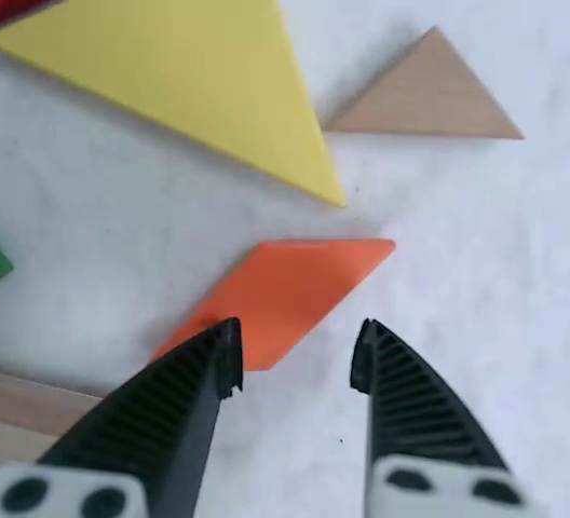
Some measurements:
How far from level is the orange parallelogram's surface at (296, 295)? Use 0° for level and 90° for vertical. 2°.
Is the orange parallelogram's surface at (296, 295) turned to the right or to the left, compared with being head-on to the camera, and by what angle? Right by 1°.
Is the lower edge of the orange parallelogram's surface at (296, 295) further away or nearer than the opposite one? Further away.
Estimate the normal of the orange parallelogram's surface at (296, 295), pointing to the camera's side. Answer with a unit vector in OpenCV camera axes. x=-0.01, y=0.31, z=-0.95
